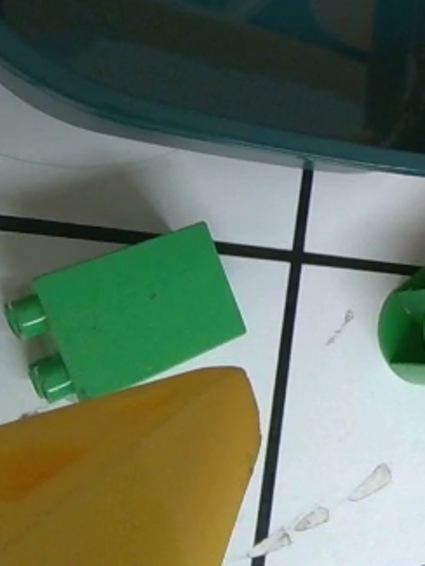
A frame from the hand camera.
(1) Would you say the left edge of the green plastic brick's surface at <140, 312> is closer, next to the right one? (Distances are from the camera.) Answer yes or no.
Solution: Yes.
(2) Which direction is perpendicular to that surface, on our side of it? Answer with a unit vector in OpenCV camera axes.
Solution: x=0.26, y=-0.05, z=-0.96
